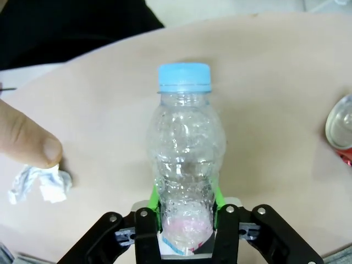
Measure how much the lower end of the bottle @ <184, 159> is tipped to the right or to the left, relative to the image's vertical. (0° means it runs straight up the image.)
2 deg to the right.
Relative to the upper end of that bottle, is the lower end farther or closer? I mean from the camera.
Farther.
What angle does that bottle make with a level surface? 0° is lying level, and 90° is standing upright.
7 deg.
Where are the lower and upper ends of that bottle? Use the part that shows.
<188, 254> and <180, 63>
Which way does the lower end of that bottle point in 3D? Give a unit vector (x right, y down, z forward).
[0.05, 0.99, 0.11]
